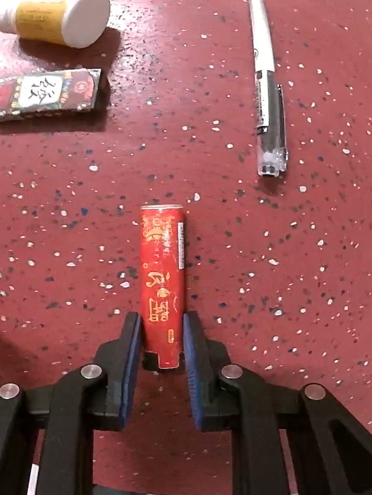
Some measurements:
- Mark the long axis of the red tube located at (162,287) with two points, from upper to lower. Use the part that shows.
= (162,204) and (162,370)
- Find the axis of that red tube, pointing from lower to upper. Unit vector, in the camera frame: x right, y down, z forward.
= (-0.01, -1.00, 0.02)
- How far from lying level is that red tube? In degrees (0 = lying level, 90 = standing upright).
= 7 deg
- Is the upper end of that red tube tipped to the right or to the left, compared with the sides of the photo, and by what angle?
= 0 deg
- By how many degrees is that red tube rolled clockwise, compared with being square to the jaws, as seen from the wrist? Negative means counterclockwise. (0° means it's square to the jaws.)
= 0
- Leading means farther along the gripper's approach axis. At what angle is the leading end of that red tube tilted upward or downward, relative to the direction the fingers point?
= upward by 74 deg
